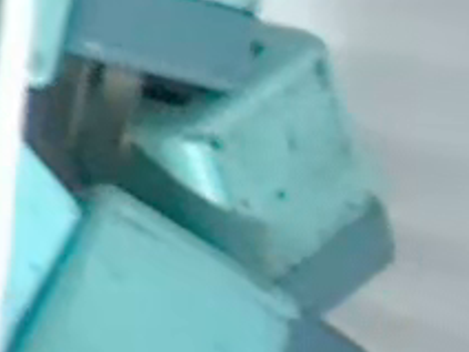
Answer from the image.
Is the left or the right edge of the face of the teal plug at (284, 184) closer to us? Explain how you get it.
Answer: Normal (right, down, forward): (0.78, 0.20, -0.59)
Result: Left.
